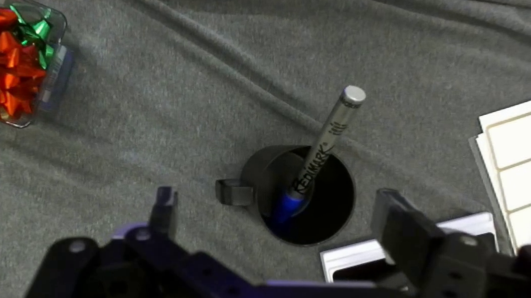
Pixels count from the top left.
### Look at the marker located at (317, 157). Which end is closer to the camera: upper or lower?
Upper.

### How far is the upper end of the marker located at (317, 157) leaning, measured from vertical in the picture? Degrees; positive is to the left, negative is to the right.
-31

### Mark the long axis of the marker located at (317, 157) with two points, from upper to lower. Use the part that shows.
(358, 87) and (278, 223)

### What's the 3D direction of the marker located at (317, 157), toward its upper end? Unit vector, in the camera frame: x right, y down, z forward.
x=0.27, y=-0.66, z=-0.70

